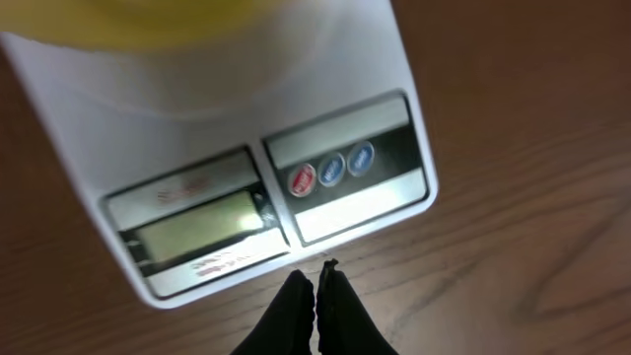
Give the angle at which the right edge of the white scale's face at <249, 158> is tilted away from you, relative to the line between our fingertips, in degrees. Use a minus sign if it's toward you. 9
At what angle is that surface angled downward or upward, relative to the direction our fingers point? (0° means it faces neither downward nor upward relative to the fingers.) Upward by 13 degrees
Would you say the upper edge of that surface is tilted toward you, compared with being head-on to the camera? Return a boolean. True
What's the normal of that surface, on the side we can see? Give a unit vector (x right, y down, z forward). x=0.14, y=0.22, z=-0.97
